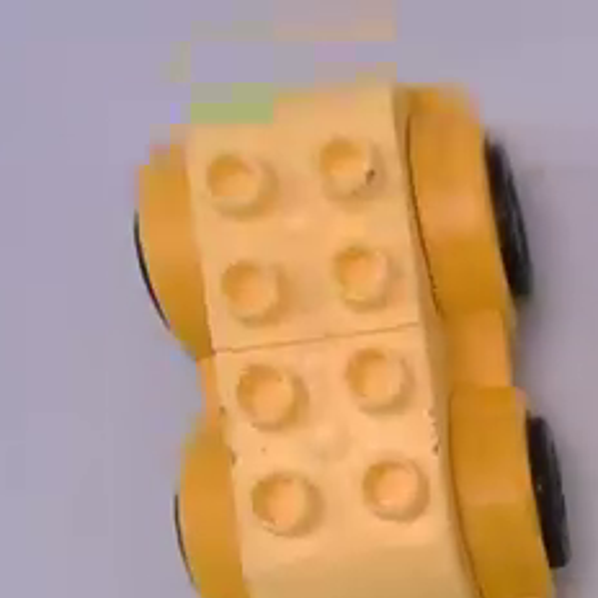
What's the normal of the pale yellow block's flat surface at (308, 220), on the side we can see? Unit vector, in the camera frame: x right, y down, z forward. [-0.28, -0.31, -0.91]
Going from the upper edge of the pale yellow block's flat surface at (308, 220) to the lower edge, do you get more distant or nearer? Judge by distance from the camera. nearer
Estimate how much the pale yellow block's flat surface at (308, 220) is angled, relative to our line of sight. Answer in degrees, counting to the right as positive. -16
